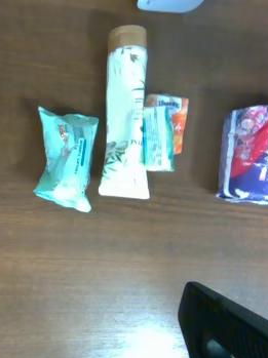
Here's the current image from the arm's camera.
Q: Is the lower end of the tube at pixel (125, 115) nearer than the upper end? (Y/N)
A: Y
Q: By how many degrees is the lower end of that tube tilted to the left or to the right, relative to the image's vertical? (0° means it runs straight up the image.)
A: 2 degrees left.
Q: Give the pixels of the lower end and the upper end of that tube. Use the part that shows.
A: (121, 197) and (129, 25)
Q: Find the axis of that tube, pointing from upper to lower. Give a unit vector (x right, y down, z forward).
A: [-0.04, 1.00, -0.07]
